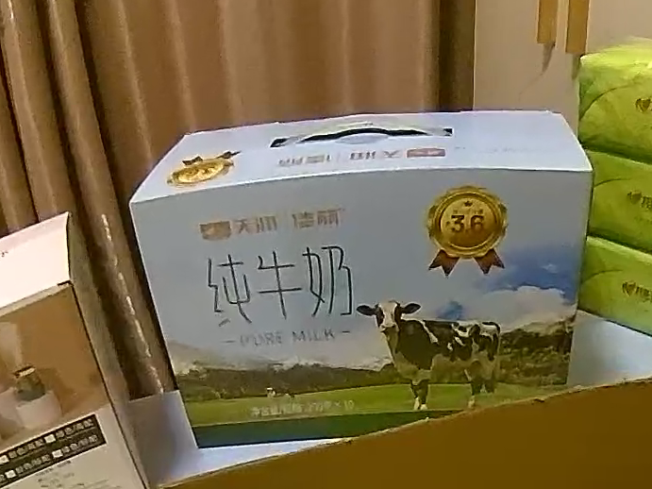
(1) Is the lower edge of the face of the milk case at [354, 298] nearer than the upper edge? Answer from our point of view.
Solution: no
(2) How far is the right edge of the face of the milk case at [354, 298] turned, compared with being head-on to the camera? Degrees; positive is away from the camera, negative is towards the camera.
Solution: -4
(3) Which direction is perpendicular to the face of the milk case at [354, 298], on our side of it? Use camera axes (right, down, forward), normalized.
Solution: [-0.10, 0.42, -0.90]
